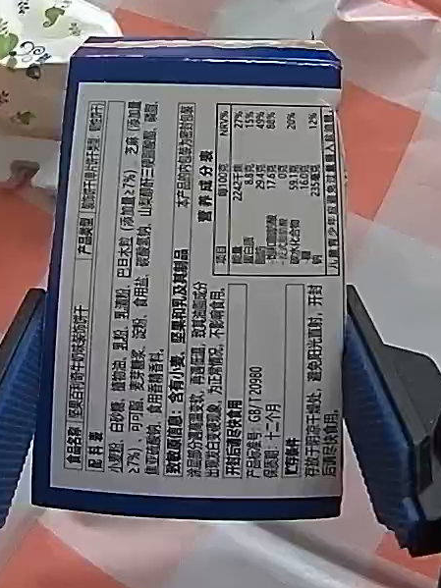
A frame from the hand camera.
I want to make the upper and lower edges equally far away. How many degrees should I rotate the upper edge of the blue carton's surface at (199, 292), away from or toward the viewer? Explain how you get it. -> Normal (right, down, forward): (-0.01, -0.10, -1.00)
Result: turn it 6° toward the viewer
